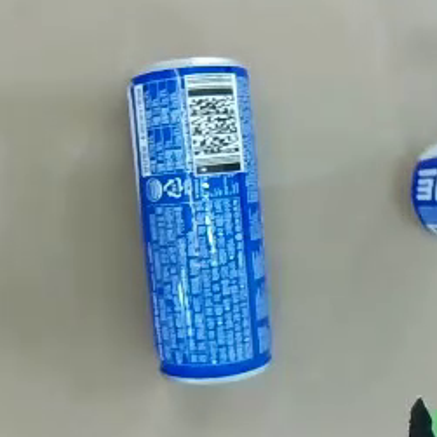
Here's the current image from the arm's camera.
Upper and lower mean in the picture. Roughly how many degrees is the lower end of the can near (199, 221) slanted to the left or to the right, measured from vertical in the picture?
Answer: 8 deg right
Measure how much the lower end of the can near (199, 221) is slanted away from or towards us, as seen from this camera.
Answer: 5 deg away
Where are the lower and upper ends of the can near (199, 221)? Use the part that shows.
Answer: (221, 382) and (177, 59)
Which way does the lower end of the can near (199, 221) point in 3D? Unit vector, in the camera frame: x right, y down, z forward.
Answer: x=0.13, y=0.99, z=0.08
